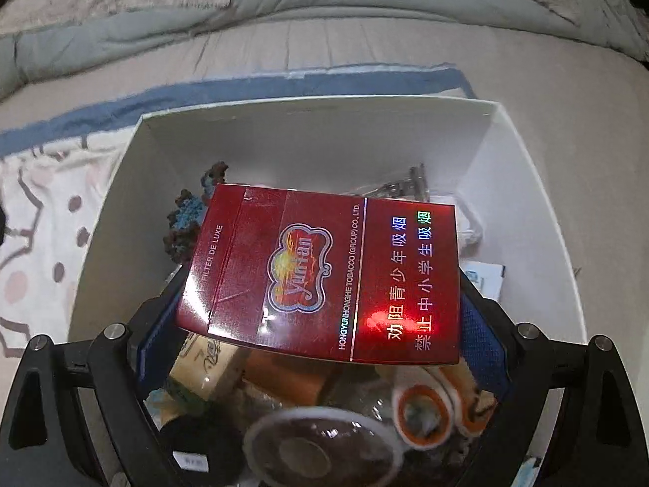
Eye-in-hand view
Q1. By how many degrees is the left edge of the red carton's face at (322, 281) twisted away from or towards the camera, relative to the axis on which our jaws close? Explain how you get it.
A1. Normal (right, down, forward): (-0.04, -0.39, -0.92)
Line between the fingertips: (1.00, 0.00, 0.01)
Result: 3° away from the camera

